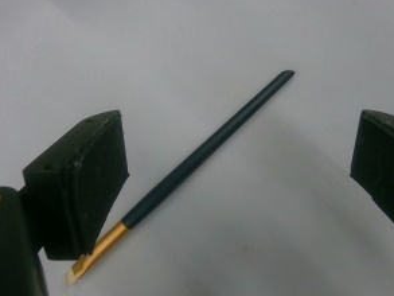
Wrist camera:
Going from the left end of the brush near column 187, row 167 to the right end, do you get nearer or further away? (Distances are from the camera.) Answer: Nearer.
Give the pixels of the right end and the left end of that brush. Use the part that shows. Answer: column 292, row 70 and column 64, row 281
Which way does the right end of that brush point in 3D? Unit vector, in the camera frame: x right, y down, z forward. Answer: (0.73, -0.68, -0.09)
